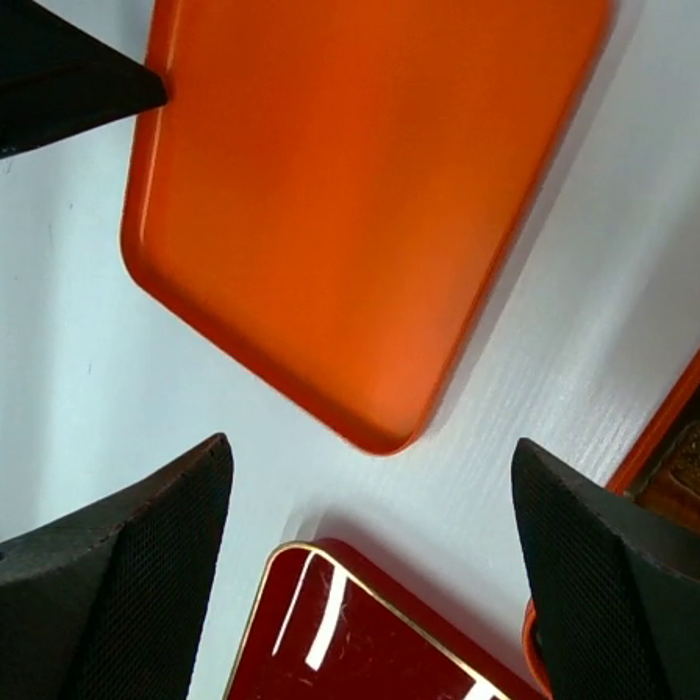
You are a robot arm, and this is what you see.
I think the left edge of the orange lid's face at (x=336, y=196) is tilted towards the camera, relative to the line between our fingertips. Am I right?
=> No
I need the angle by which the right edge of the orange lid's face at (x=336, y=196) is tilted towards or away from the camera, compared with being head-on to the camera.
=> 37 degrees towards
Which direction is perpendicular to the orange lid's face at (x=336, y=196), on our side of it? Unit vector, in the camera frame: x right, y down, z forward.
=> (-0.59, 0.19, -0.79)
